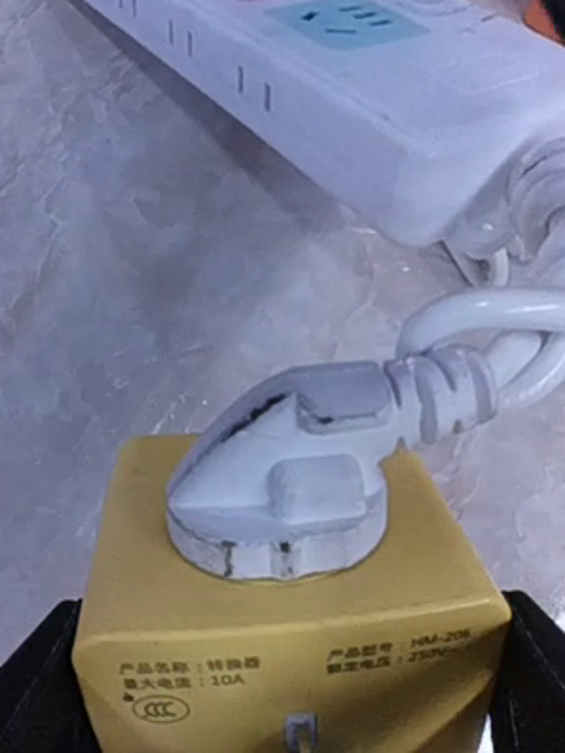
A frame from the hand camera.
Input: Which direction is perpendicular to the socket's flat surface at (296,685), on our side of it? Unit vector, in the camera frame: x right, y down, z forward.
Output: (0.10, 0.34, -0.94)
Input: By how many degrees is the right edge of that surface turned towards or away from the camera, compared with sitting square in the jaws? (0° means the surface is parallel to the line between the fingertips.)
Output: 6 degrees away
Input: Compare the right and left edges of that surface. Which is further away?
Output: Right
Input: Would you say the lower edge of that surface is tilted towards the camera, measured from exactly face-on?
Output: No
